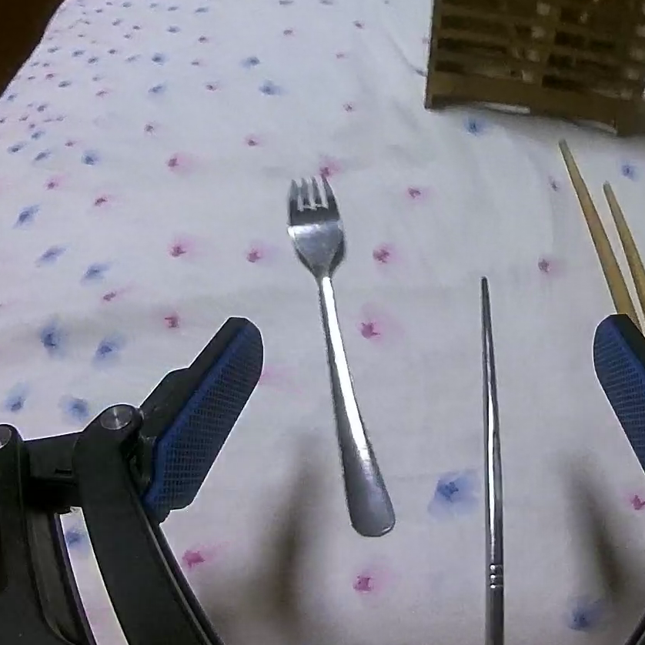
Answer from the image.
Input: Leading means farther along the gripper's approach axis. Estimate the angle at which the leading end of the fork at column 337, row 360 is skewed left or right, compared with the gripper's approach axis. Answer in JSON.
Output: {"direction": "left", "degrees": 16}
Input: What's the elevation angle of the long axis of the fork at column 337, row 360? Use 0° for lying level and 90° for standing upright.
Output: 0°
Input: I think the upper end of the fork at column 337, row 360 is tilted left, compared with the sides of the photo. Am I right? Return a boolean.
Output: true
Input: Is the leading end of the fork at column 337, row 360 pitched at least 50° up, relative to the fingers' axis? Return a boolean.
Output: false
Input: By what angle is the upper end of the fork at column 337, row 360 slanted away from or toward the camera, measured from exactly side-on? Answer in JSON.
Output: {"direction": "away", "degrees": 28}
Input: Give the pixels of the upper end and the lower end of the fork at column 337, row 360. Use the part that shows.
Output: column 310, row 178 and column 376, row 537
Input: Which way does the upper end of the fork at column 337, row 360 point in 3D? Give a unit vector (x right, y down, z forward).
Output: [-0.13, -0.87, 0.48]
